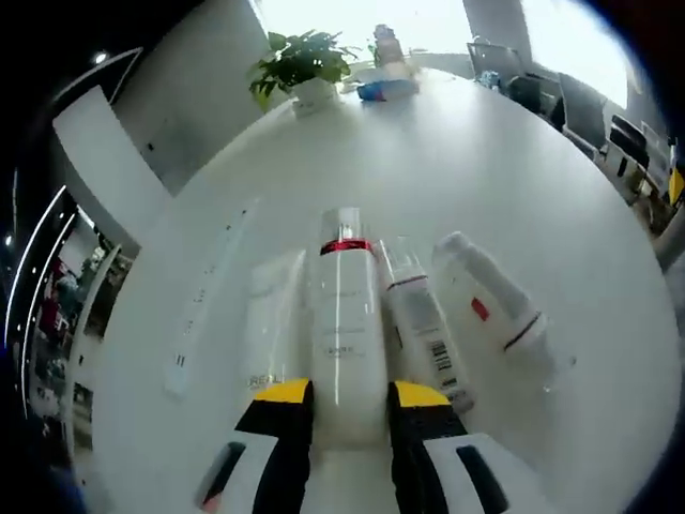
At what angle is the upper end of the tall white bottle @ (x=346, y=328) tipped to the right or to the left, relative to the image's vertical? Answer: Left by 1°.
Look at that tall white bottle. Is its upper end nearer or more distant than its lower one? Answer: More distant.
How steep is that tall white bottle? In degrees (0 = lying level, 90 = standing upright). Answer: 2°.
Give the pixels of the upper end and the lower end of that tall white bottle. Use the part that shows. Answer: (x=345, y=208) and (x=349, y=447)
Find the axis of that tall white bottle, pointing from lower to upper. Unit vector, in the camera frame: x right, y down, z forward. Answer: [0.00, -0.79, 0.61]
